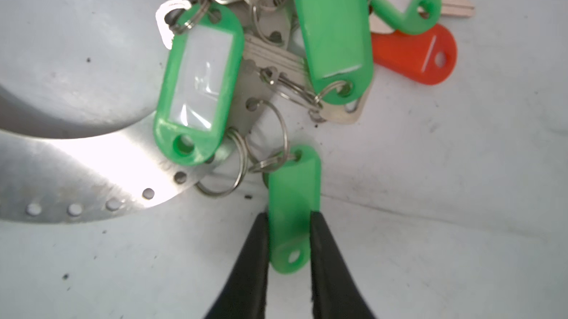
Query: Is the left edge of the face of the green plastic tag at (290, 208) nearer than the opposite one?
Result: Yes
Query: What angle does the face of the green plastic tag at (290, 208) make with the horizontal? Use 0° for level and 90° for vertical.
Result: 5°
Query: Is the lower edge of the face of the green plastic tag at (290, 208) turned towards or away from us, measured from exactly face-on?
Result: Away
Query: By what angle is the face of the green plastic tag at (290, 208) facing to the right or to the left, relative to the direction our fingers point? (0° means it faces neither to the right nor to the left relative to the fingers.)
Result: 11° right
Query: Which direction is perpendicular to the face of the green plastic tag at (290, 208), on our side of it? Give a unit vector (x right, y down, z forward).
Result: x=0.18, y=0.35, z=-0.92
